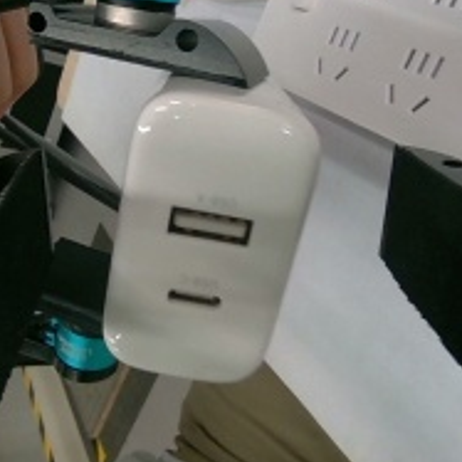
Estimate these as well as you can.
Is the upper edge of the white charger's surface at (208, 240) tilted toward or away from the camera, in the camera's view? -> toward
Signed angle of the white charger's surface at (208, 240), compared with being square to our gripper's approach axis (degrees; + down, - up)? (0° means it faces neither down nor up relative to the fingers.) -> 0
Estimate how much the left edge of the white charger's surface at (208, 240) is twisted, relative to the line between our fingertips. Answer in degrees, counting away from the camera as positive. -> 8
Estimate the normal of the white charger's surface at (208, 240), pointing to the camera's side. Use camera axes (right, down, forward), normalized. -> (-0.02, 0.39, -0.92)
